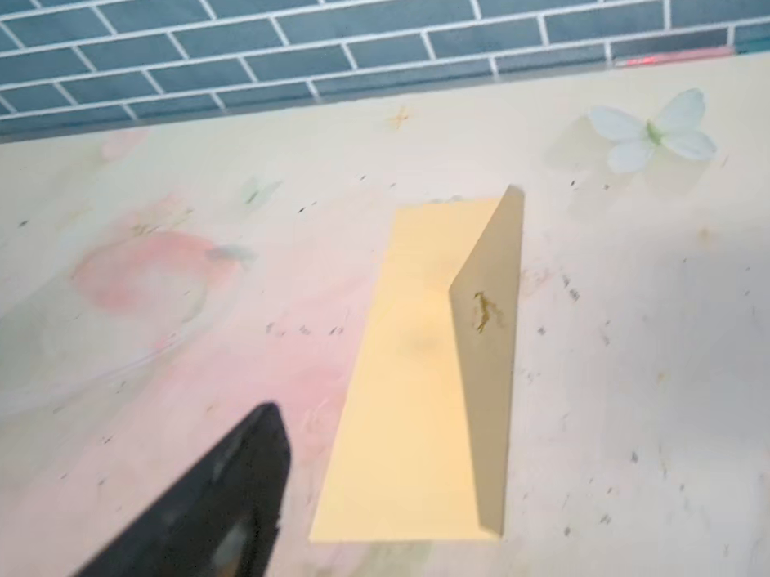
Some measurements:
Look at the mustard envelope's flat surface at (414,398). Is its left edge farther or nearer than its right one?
Farther.

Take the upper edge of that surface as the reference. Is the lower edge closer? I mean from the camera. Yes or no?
Yes.

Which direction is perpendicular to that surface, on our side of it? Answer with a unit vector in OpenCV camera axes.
[-0.37, -0.54, -0.76]

